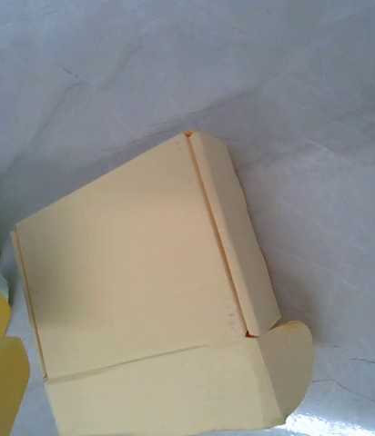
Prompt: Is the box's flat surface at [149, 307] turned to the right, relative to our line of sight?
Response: No

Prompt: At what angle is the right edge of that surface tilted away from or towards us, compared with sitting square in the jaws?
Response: Towards by 28°

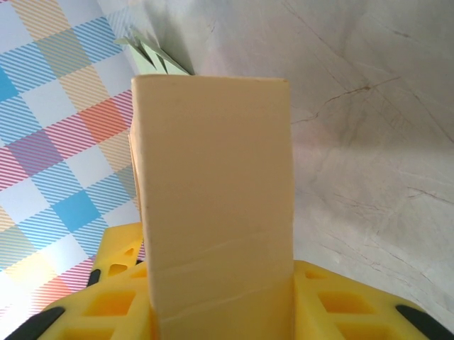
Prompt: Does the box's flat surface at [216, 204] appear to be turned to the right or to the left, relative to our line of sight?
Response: Right

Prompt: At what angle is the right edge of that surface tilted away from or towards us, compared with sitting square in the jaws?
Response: Away by 18°

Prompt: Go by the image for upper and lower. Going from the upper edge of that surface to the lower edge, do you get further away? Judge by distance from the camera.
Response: Yes

